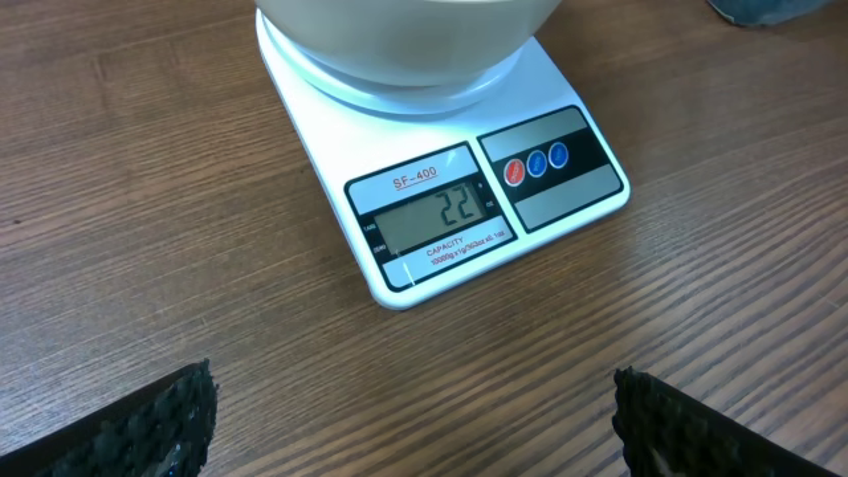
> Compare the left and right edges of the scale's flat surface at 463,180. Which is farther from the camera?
The right edge.
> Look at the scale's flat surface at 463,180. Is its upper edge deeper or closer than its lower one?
Deeper.
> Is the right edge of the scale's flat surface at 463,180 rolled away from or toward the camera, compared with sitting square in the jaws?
Away.
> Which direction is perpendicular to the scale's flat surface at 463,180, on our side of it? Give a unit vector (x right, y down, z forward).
x=0.21, y=-0.30, z=-0.93
